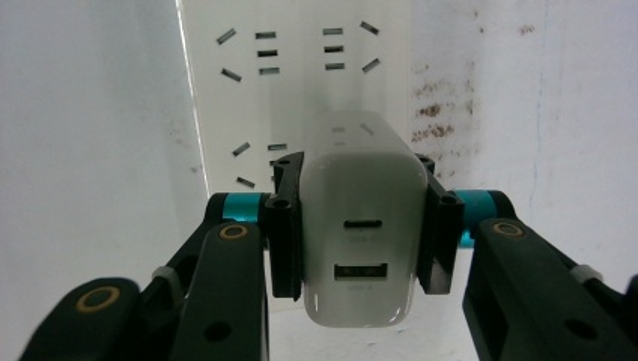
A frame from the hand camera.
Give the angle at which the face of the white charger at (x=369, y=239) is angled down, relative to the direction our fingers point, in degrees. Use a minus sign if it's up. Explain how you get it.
Normal (right, down, forward): x=0.02, y=0.33, z=-0.94
Fingers: x=-0.01, y=-0.30, z=0.96
Result: 2
